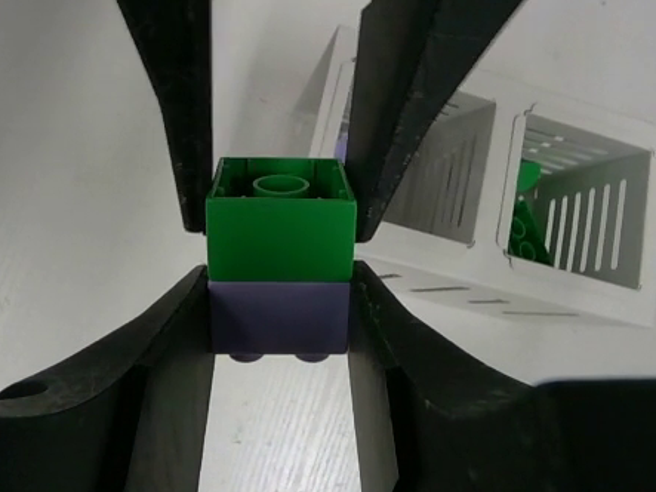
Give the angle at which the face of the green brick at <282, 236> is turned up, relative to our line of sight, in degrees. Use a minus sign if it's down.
-22
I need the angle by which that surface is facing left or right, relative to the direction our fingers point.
2 deg right
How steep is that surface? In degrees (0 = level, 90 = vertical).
31 deg
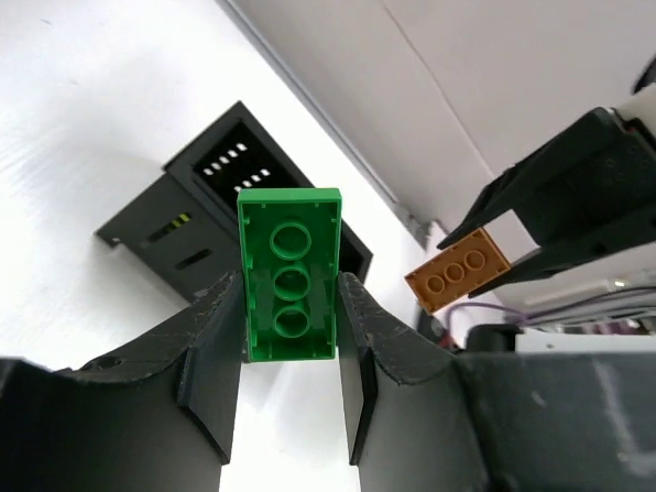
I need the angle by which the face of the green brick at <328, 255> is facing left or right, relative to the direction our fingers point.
3 deg right
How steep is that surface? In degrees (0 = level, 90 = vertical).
62 deg
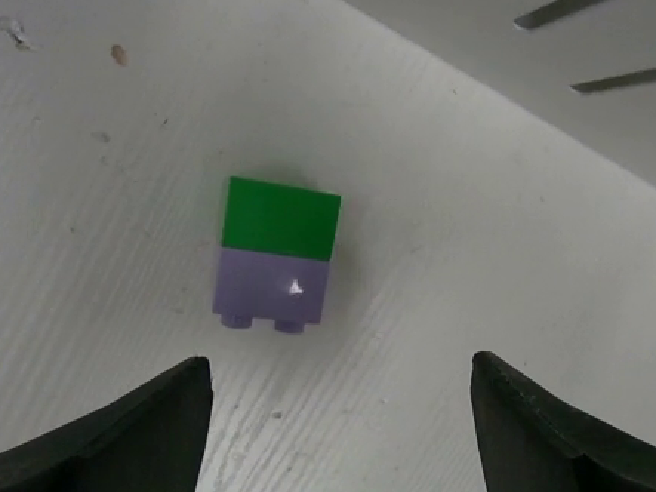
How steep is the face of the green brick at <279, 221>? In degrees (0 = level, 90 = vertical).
1 deg
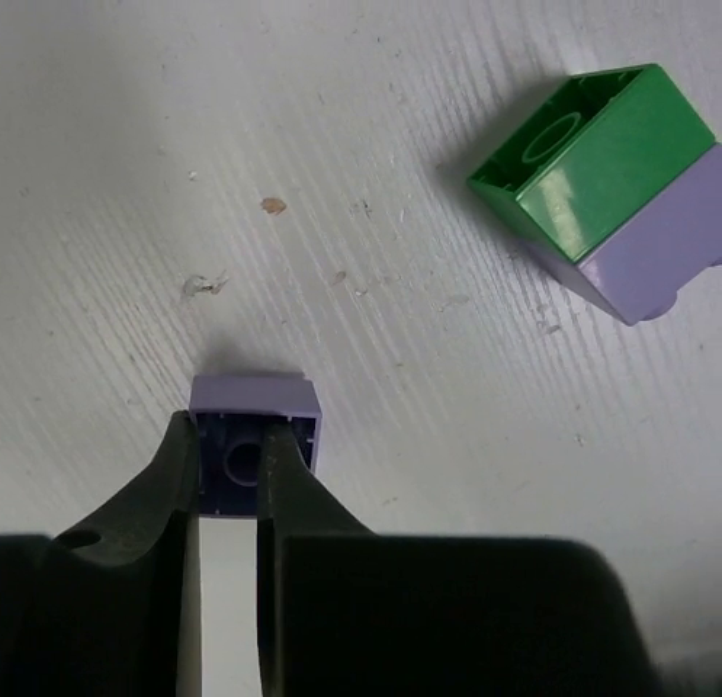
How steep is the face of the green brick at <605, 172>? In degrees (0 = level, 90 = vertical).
1 deg
